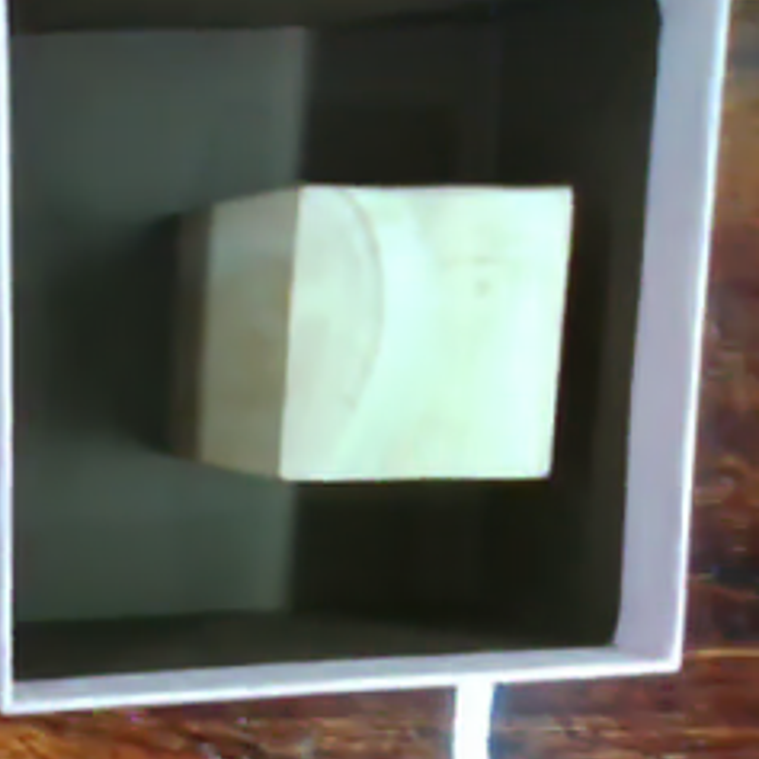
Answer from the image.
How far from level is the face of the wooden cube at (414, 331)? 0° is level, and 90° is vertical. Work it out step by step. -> Normal (right, down, forward): x=0.47, y=0.05, z=-0.88
Up: x=0.49, y=0.05, z=-0.87
Result: 1 degree
